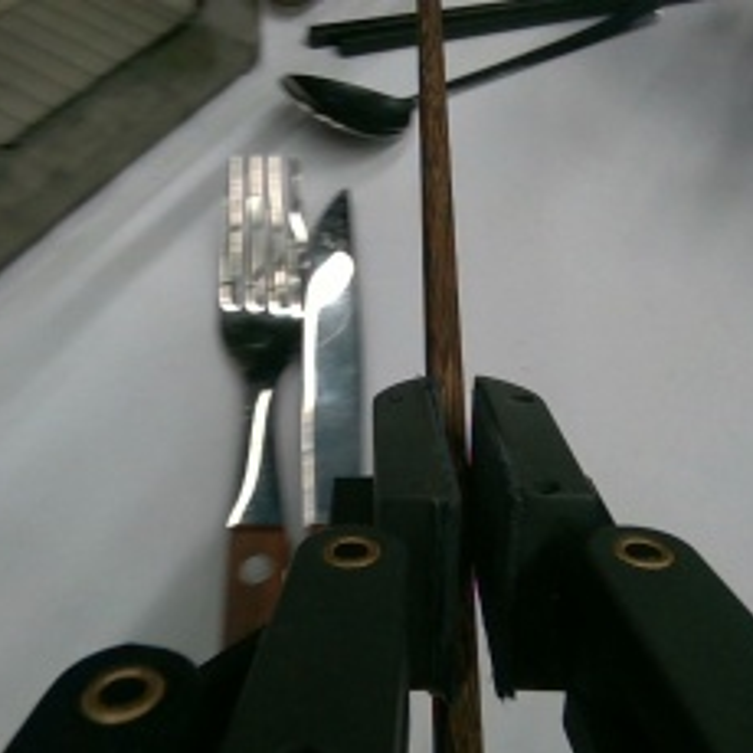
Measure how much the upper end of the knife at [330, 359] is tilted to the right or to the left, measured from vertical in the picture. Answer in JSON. {"direction": "right", "degrees": 1}
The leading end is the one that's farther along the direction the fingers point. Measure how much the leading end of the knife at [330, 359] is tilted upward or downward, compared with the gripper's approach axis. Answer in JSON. {"direction": "up", "degrees": 41}
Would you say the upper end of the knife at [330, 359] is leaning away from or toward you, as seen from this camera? Away.
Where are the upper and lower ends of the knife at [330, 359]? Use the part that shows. [332, 190] and [328, 525]
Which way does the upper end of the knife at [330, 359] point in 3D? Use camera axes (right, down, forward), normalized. [-0.02, -0.84, 0.54]
